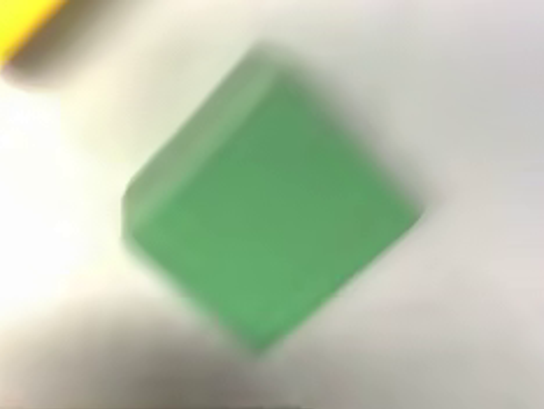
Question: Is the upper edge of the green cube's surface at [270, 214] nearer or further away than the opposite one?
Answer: Nearer

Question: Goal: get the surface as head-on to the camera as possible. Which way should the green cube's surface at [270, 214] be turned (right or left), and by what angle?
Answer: Turn it 10 deg left

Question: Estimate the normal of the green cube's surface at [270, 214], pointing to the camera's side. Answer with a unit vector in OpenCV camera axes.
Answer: (0.16, 0.24, -0.96)

